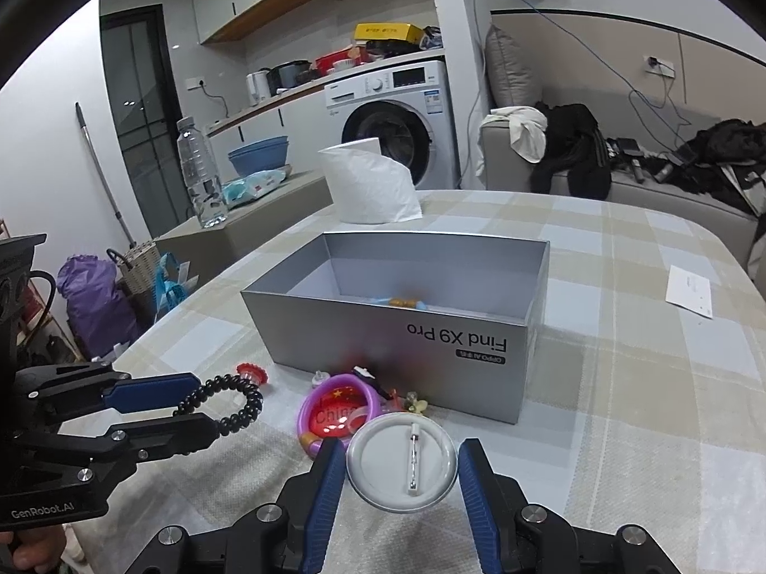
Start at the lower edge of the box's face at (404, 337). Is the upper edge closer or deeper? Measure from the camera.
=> Closer.
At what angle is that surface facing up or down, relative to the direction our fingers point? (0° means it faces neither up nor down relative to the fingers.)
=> Down by 30°.
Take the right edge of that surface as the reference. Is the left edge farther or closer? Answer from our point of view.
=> Farther.
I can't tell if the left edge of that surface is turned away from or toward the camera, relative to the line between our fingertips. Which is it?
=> Away.
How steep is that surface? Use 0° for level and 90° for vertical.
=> 90°.
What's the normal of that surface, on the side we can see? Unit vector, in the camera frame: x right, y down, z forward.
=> [-0.48, 0.49, -0.73]
